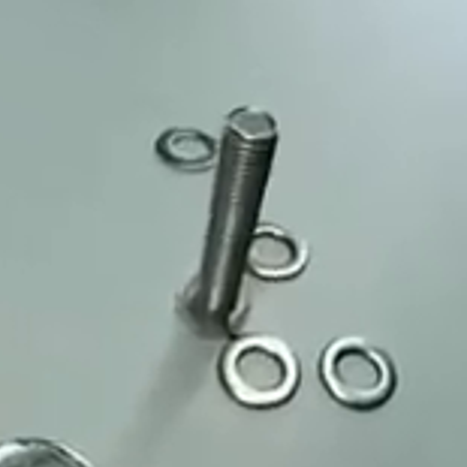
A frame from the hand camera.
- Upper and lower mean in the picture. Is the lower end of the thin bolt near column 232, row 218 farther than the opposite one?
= Yes
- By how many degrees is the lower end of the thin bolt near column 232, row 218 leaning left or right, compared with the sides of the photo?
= Left by 13 deg
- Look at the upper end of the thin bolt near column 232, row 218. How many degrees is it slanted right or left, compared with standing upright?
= Right by 1 deg
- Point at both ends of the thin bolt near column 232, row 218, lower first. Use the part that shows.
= column 207, row 328 and column 257, row 109
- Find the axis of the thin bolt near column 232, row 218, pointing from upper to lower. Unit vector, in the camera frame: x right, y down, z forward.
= [-0.16, 0.66, 0.73]
